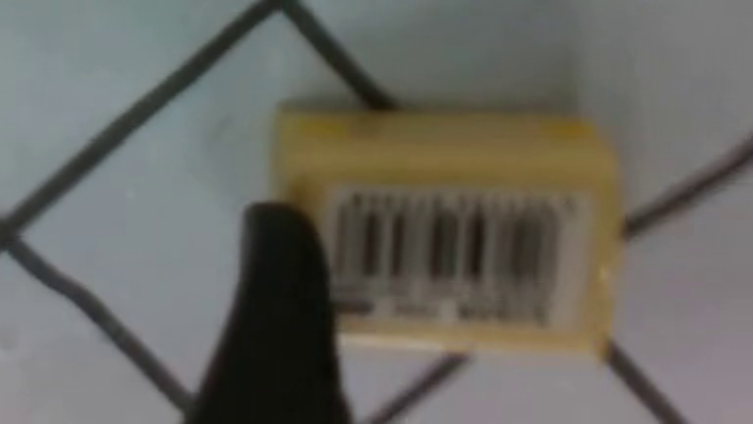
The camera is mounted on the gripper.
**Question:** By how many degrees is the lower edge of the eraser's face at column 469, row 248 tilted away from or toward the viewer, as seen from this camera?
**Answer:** 23 deg away.

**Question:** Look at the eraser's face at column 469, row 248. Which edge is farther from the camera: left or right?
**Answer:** Right.

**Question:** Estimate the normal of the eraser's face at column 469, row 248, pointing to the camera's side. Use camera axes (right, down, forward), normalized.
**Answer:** (0.21, 0.36, -0.91)

